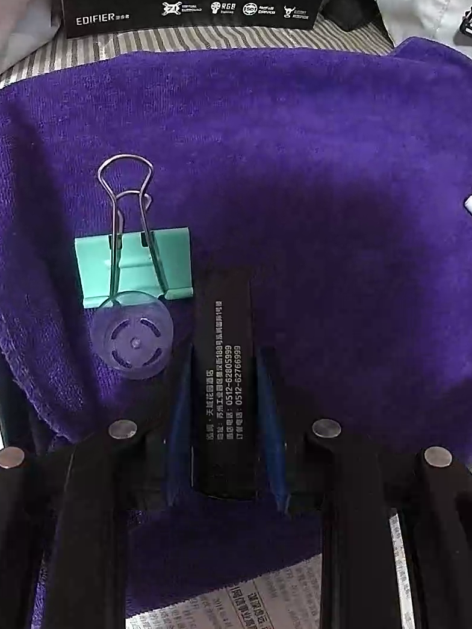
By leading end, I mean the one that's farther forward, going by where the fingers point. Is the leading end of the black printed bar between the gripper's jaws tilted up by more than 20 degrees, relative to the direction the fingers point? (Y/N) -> Y
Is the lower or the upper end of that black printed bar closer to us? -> lower
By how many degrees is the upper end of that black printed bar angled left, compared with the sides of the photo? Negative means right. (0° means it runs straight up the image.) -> 1
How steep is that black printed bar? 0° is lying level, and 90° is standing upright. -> 3 degrees
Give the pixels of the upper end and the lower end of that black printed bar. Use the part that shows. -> 222,268 and 226,500
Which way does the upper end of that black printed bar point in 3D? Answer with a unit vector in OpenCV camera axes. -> [-0.03, -0.93, 0.38]
